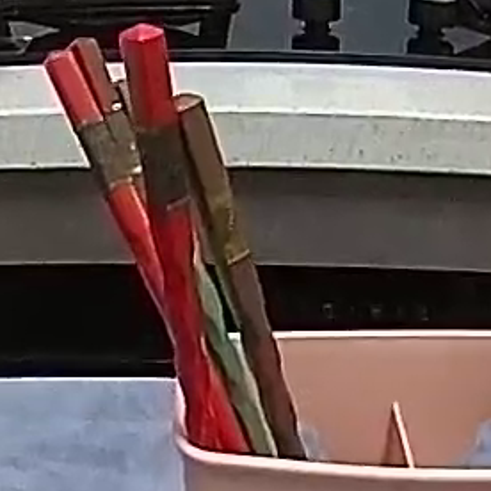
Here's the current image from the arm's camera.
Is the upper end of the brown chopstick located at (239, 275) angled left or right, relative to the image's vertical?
left
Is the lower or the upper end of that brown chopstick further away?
the lower end
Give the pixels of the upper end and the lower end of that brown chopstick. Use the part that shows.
(183, 93) and (291, 460)
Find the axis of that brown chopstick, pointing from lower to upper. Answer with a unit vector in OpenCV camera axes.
x=-0.24, y=-0.83, z=-0.51
